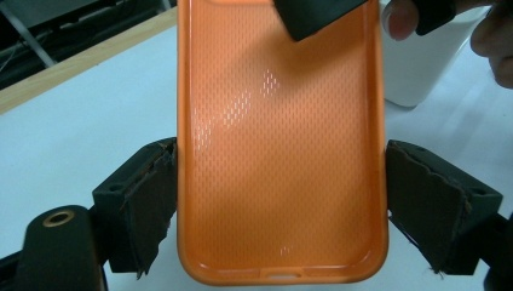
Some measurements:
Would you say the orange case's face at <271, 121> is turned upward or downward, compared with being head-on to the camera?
Up
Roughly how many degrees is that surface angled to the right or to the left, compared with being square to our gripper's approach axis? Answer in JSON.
{"direction": "right", "degrees": 2}
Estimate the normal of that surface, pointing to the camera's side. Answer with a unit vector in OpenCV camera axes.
(0.03, -0.08, -1.00)
